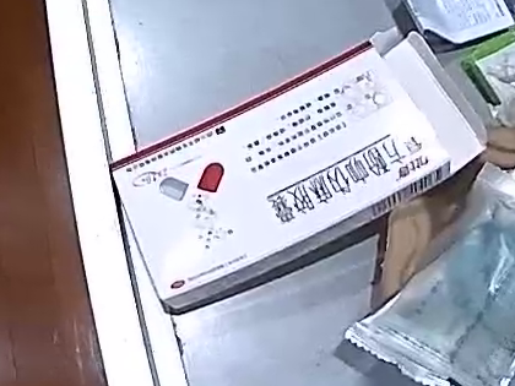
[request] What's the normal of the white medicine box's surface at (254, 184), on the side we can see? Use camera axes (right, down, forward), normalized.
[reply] [-0.20, -0.30, -0.93]
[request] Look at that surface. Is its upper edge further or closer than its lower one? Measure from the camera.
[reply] Further.
